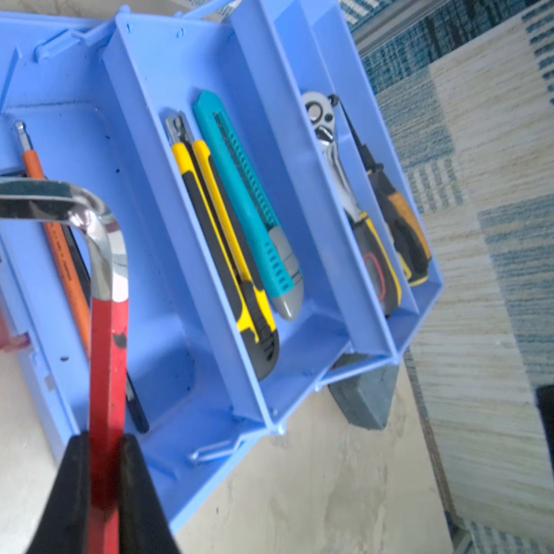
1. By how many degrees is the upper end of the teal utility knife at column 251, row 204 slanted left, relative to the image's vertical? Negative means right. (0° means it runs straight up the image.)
24
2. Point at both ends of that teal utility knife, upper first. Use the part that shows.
column 200, row 92 and column 302, row 317
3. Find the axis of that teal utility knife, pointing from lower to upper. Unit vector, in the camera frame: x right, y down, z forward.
(-0.38, -0.90, -0.21)
